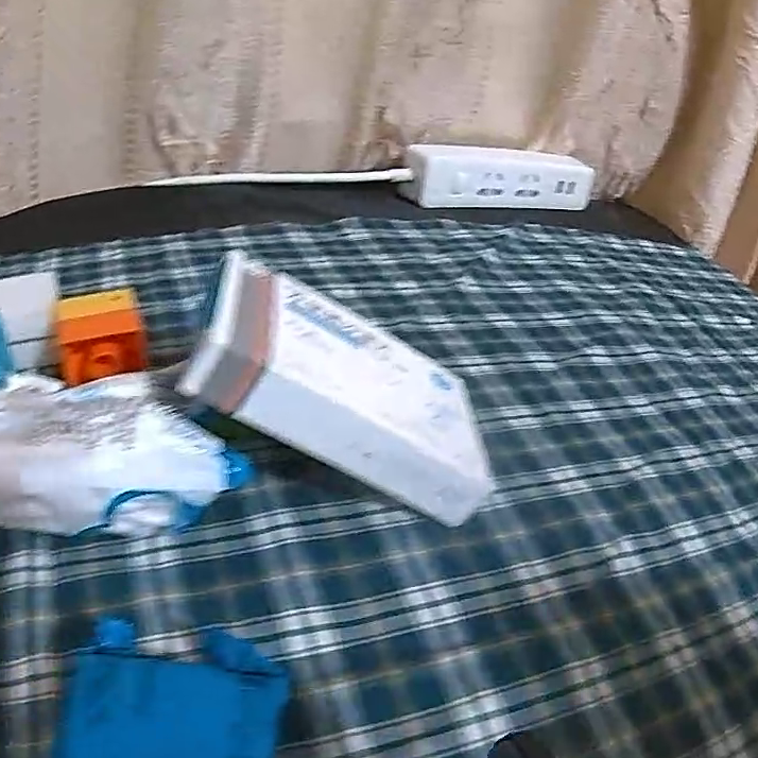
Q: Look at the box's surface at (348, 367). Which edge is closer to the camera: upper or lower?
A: The lower edge.
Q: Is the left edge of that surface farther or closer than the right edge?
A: Closer.
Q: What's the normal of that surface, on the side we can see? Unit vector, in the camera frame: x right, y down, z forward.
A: (0.60, -0.68, -0.41)
